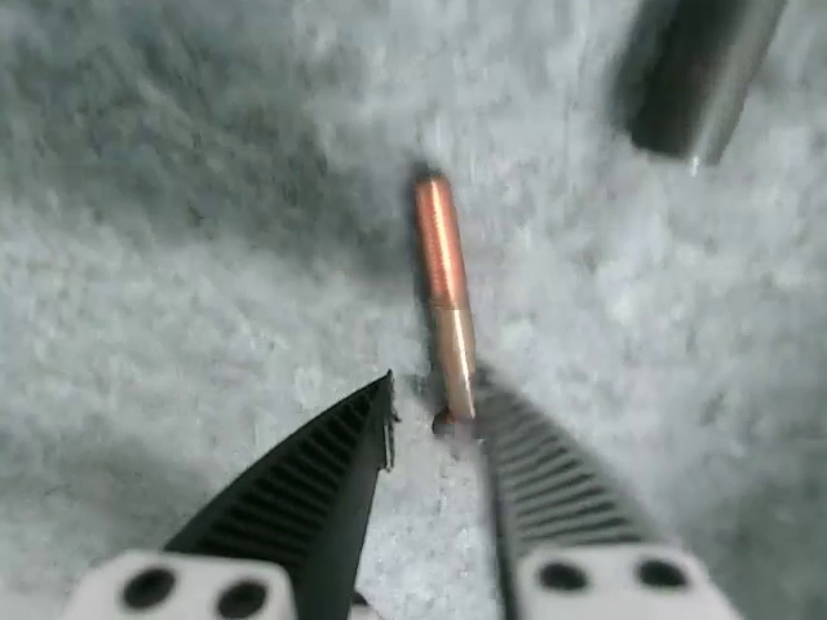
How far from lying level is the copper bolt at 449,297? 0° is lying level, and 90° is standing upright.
2 deg
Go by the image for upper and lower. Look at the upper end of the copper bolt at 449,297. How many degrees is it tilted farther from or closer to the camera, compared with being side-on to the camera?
22 deg closer
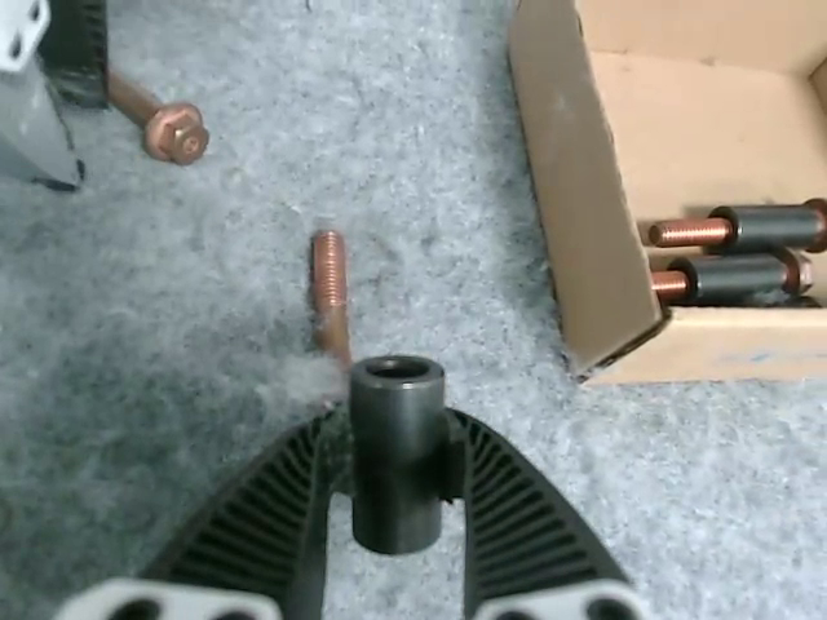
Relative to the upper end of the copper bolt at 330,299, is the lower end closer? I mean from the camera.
yes
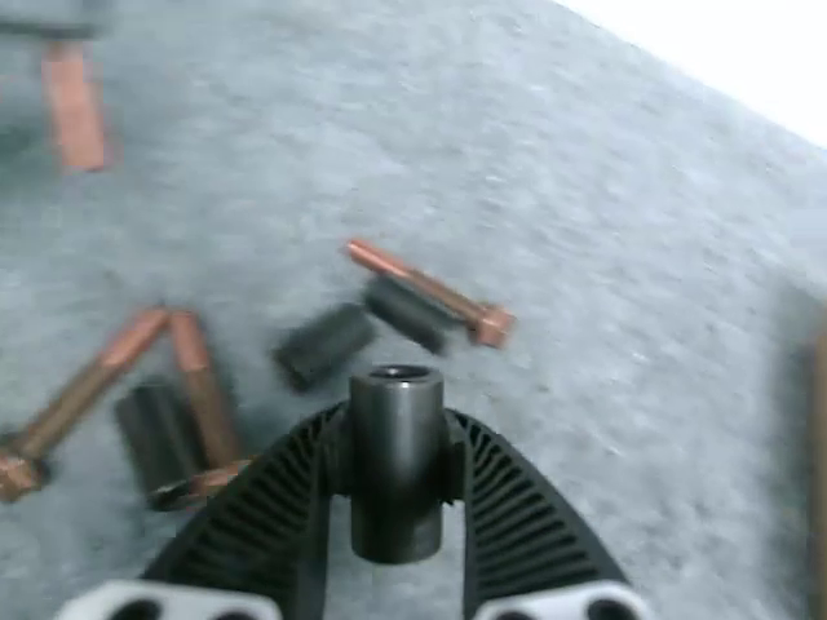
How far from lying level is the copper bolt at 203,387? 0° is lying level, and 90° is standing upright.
2 deg
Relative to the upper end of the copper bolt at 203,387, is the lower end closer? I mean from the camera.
yes
